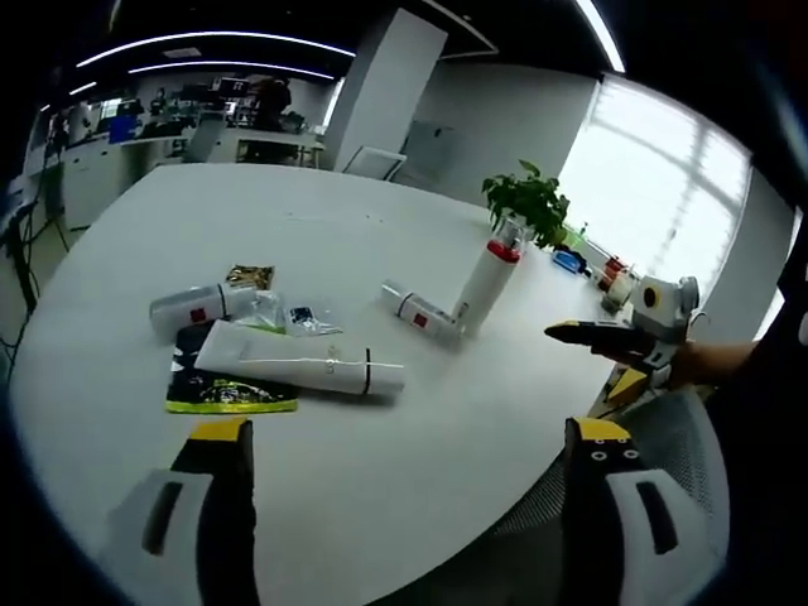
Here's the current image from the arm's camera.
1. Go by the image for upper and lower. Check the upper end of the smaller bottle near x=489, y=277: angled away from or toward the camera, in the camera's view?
toward
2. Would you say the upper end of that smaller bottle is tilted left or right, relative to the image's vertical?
right
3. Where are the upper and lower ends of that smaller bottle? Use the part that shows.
x=518, y=223 and x=459, y=331
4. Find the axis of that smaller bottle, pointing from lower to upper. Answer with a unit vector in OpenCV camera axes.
x=0.37, y=-0.81, z=-0.45
